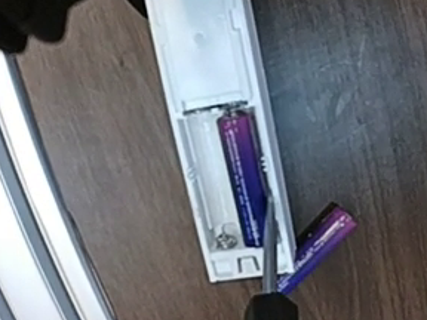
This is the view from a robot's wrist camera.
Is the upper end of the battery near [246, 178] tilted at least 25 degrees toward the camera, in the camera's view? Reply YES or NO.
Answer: NO
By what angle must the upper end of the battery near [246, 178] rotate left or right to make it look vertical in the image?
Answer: Turn it right by 10 degrees.
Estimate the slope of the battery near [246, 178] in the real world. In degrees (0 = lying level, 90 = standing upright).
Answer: 0 degrees.
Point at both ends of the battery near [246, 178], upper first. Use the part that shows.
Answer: [234, 109] and [258, 247]
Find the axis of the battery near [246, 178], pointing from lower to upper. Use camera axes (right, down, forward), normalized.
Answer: x=-0.18, y=-0.97, z=-0.19
